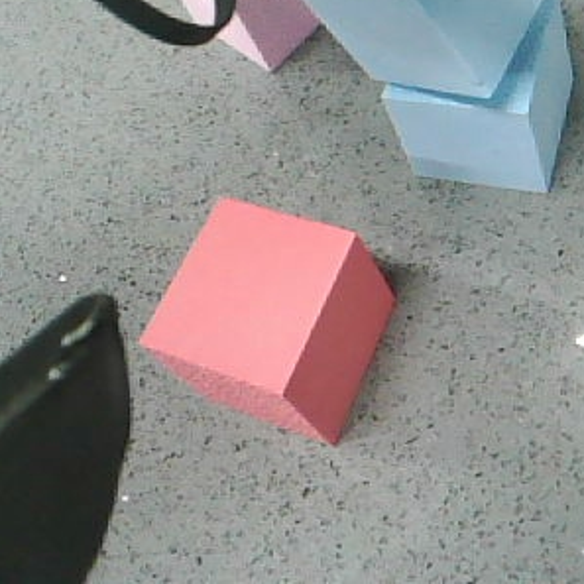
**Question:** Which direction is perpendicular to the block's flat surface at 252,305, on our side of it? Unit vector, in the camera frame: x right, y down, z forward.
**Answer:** [-0.32, -0.40, -0.86]

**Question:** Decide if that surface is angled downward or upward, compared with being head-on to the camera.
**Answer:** up

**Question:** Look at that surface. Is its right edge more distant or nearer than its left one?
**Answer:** nearer

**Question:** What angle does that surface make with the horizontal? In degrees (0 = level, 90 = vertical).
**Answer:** 0 degrees

